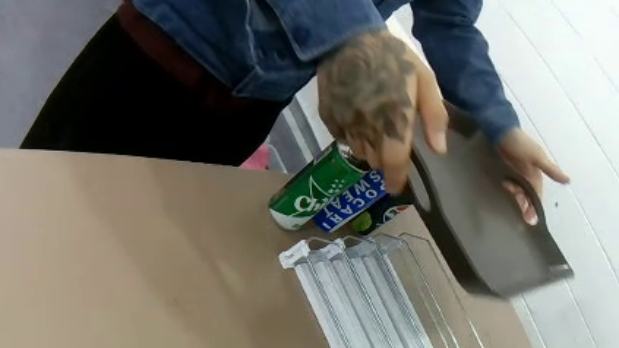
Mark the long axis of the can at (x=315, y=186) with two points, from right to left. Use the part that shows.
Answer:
(x=354, y=152) and (x=275, y=221)
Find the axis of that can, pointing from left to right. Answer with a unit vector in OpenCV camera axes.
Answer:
x=0.62, y=-0.57, z=-0.53
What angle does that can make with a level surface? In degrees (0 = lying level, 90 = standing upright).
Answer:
86°.
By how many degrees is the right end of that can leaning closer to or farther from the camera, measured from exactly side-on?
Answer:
33° closer to the camera.
